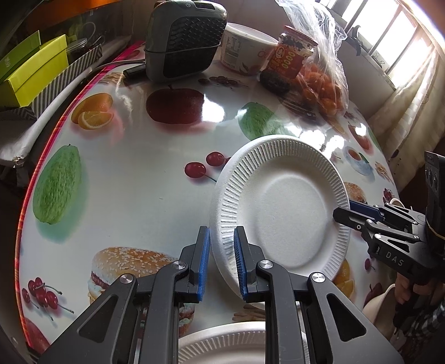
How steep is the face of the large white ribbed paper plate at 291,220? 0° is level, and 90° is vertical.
11 degrees

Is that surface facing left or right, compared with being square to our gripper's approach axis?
right

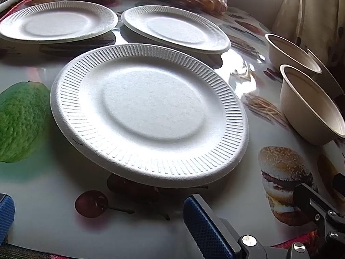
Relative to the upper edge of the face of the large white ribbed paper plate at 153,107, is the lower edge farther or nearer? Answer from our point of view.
nearer

